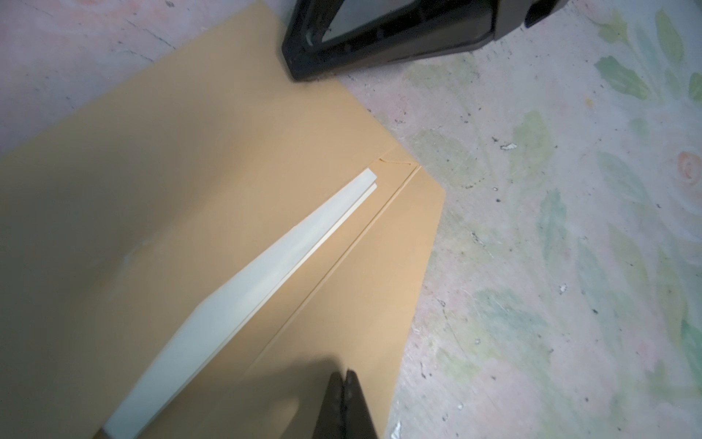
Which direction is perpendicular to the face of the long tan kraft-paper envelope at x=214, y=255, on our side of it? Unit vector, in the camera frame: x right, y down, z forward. (0.28, -0.27, -0.92)
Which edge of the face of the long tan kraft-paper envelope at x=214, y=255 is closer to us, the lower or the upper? lower
